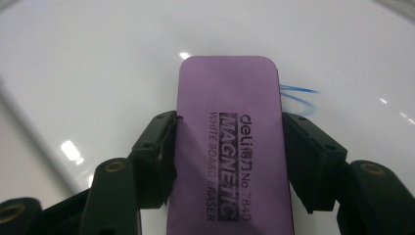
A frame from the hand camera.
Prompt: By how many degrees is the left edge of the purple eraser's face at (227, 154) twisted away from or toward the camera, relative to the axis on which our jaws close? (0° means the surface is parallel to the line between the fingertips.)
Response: 4° away

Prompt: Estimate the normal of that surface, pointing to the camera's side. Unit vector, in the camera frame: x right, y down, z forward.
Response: [-0.06, -0.29, -0.96]

